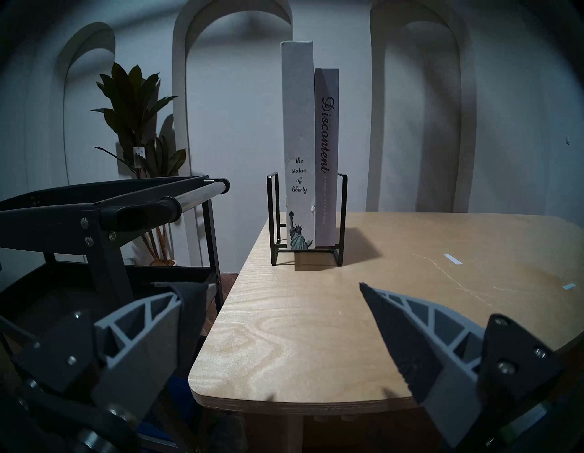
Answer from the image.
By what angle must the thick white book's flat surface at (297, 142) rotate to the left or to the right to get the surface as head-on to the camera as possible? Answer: Turn it 3° left
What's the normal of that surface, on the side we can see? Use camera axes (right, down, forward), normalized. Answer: [0.03, 0.28, -0.96]
